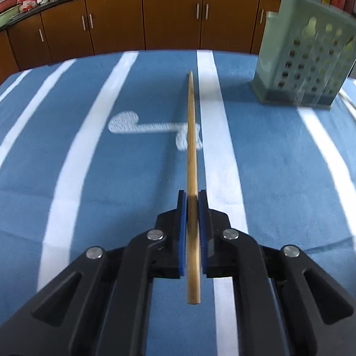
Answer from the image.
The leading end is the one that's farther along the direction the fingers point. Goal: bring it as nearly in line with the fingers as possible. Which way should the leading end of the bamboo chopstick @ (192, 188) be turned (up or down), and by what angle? turn it down by 30 deg
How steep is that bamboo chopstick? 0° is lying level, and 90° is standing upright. 5 deg
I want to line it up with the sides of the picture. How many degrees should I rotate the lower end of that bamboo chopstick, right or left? turn it left by 1 deg
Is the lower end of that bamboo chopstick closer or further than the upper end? closer
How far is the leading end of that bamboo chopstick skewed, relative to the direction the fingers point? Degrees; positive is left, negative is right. 1
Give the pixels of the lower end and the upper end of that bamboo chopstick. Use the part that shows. (194, 304) and (190, 71)
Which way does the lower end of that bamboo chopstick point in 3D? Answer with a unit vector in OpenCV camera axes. x=-0.04, y=0.81, z=-0.59
